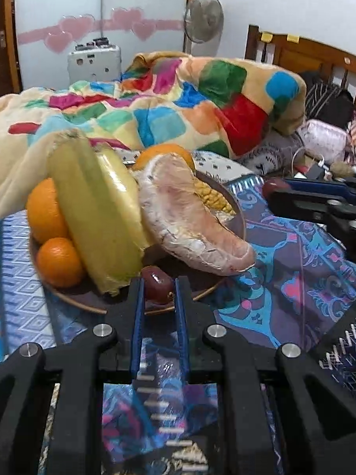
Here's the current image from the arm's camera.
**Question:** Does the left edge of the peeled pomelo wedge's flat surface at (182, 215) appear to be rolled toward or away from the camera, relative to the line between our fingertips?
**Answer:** Toward the camera.

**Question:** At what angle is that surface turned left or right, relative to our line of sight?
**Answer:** Right by 23°.

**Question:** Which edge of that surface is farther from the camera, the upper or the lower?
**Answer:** The upper edge.

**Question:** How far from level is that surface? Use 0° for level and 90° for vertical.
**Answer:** 31°.

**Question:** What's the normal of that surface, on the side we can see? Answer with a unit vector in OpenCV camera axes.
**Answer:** x=0.36, y=-0.29, z=-0.89

